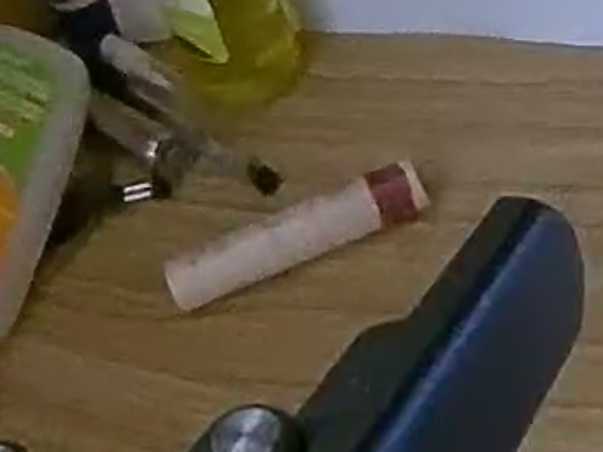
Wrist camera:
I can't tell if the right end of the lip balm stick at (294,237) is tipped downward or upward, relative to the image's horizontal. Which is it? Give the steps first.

Ends: right (422,180); left (168,293)
Result: up

